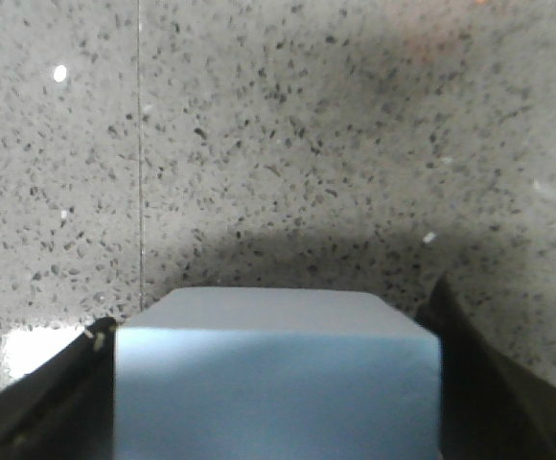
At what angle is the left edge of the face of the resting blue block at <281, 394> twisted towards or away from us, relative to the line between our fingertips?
towards by 1 degree

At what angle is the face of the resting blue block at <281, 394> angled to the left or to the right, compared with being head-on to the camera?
right by 3 degrees

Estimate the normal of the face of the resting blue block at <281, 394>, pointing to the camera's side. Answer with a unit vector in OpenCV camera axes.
(0.04, -0.02, -1.00)

